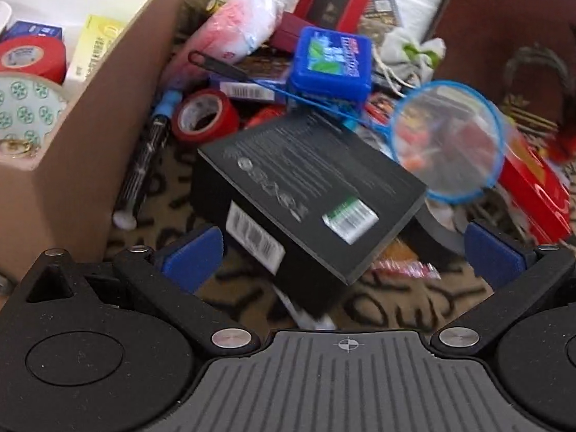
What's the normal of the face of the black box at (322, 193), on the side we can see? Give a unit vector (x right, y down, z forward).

[0.28, -0.64, -0.72]

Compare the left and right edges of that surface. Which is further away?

right

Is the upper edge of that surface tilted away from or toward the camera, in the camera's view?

away

